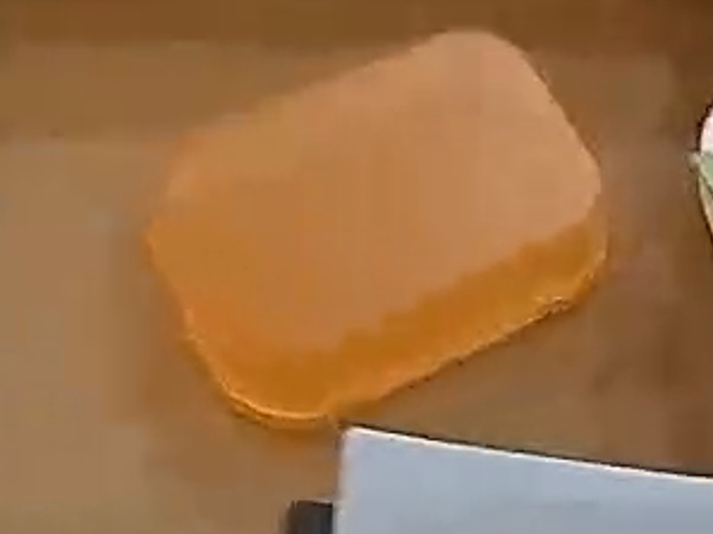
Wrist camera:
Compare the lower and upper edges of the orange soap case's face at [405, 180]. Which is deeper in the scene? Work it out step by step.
Normal (right, down, forward): (0.03, -0.43, -0.90)
Result: upper
